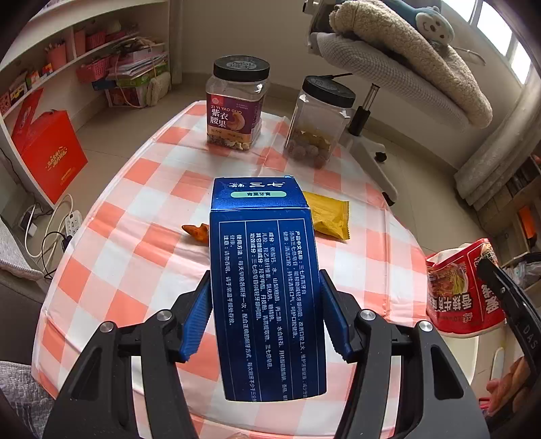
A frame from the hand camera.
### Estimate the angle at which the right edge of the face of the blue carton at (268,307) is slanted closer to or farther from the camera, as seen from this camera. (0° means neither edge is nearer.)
7° farther from the camera

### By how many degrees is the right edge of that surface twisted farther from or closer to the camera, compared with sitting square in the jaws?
6° farther from the camera

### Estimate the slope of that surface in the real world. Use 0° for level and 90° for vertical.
15°

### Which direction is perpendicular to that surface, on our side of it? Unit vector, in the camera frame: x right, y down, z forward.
(0.14, -0.30, -0.95)

